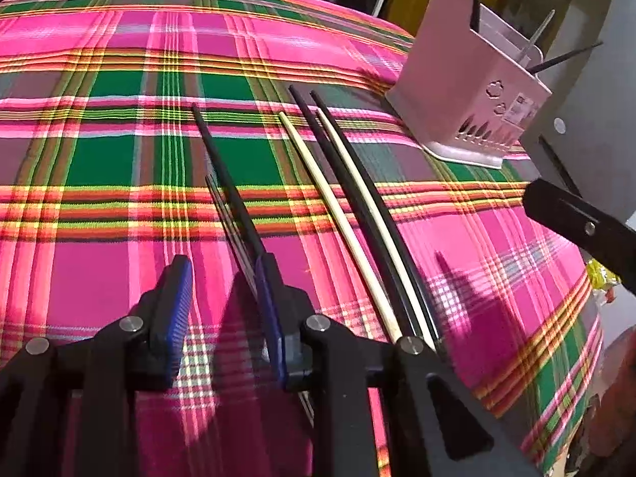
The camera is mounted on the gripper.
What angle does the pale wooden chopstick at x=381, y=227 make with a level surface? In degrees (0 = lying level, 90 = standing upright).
0 degrees.

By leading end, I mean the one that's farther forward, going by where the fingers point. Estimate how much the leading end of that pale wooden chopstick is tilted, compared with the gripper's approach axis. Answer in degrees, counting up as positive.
37

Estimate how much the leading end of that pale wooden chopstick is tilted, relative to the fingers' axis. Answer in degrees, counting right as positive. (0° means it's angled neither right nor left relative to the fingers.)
-13

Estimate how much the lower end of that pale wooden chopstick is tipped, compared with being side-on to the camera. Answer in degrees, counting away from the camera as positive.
-23

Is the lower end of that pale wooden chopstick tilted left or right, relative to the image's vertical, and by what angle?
Right by 25 degrees.

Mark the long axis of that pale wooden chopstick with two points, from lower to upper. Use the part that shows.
x=431, y=350 and x=317, y=108

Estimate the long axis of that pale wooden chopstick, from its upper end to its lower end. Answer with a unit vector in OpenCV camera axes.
(0.34, 0.86, -0.38)

